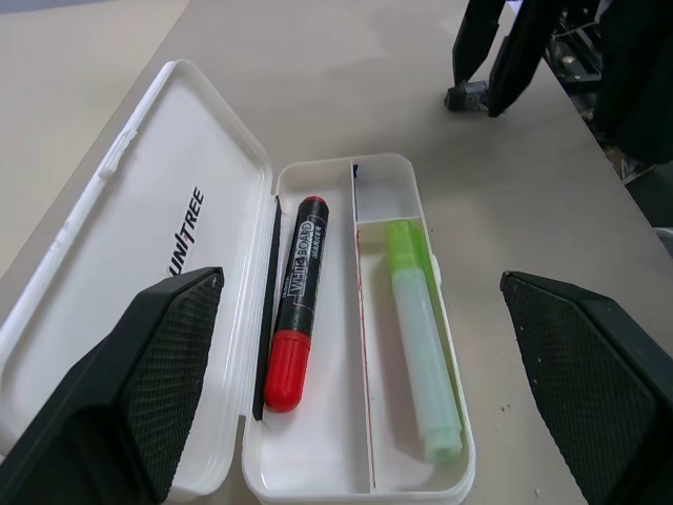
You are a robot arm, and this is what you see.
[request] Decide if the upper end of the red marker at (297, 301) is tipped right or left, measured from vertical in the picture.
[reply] right
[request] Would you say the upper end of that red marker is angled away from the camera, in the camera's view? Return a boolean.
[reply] true
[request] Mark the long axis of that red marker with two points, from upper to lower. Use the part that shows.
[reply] (316, 196) and (278, 411)
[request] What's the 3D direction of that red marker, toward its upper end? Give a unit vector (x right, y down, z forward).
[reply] [0.09, -0.78, 0.62]
